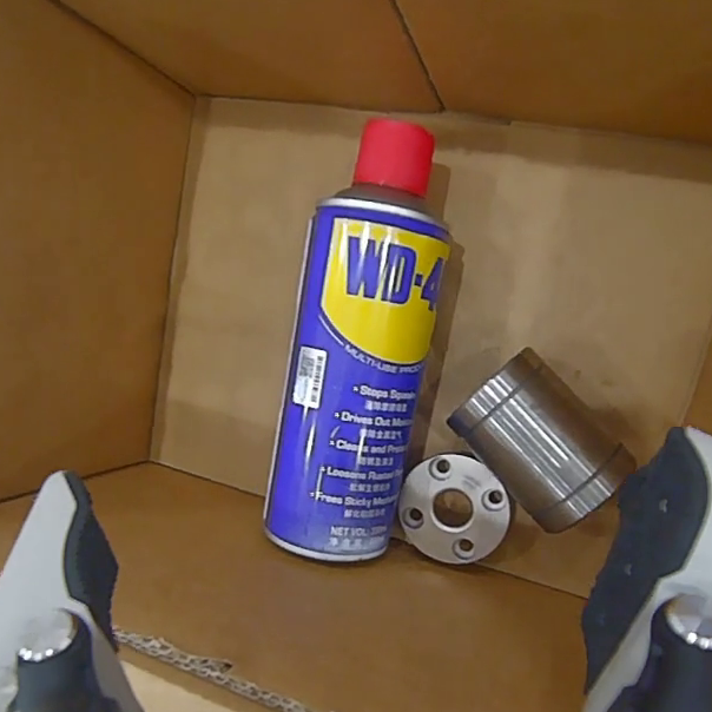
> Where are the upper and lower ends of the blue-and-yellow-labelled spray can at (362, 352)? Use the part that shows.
(398, 121) and (328, 563)
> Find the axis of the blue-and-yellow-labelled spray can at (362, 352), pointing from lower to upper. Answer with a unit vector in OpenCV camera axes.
(0.16, -0.99, -0.07)
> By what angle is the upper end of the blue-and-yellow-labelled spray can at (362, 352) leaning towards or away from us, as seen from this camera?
towards us by 4 deg
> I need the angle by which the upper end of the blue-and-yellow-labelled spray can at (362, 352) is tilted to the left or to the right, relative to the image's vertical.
to the right by 9 deg
